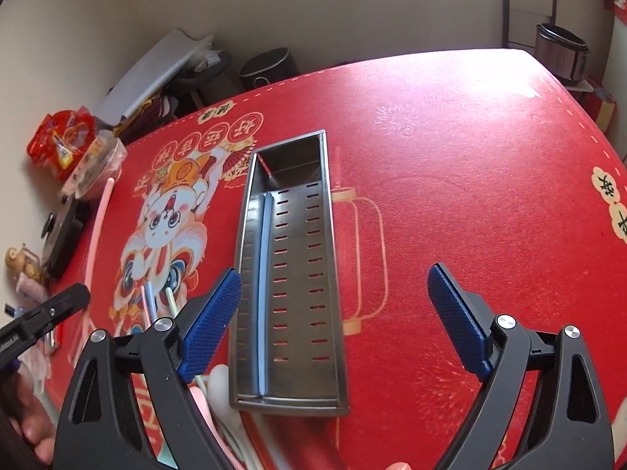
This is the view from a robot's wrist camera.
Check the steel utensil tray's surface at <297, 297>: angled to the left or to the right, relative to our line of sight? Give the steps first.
Normal (right, down, forward): [-0.31, -0.46, -0.83]
Result: Left
